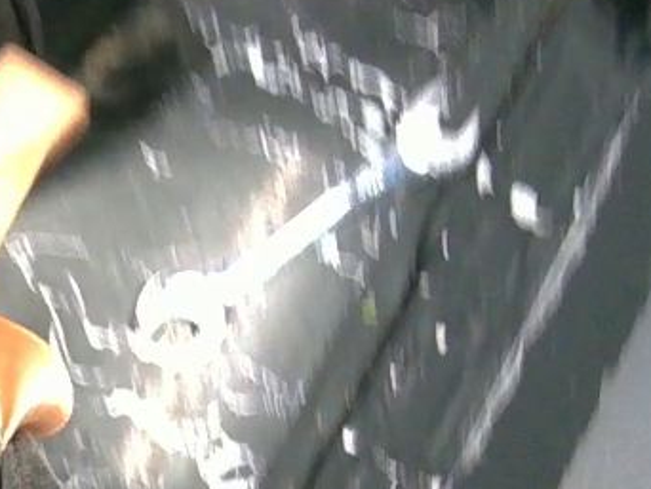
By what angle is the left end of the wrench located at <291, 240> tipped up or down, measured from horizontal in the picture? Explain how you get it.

Ends: left <131, 349>; right <474, 114>
Result: Down by 34°.

